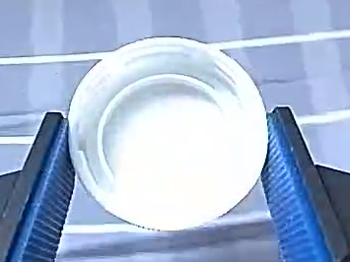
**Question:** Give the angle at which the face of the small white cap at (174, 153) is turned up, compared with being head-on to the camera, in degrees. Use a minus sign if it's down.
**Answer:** 17

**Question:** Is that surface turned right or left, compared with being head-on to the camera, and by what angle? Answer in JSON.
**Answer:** {"direction": "left", "degrees": 10}

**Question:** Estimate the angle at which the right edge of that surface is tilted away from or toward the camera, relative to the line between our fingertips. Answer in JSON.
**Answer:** {"direction": "toward", "degrees": 10}

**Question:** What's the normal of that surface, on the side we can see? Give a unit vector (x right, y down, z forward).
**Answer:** [-0.16, -0.32, -0.93]

